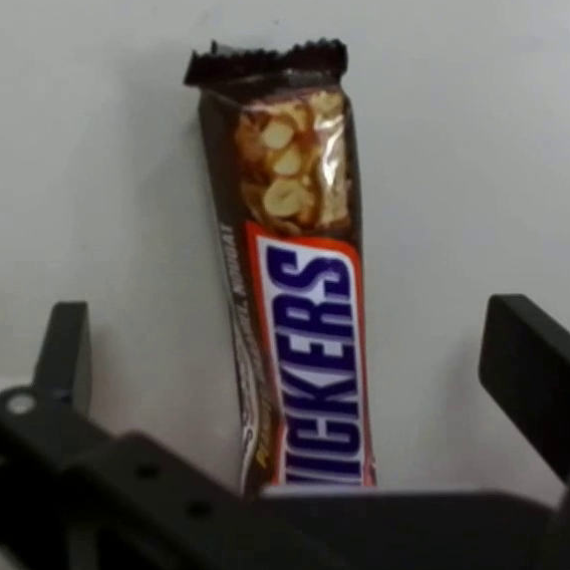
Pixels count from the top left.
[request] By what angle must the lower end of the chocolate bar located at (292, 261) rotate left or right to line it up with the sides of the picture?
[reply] Turn it left by 6°.
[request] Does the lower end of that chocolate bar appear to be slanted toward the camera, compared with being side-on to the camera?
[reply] No.
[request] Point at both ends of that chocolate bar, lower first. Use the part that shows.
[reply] (315, 492) and (270, 33)
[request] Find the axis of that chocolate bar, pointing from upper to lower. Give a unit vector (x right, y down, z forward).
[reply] [0.09, 0.95, 0.29]
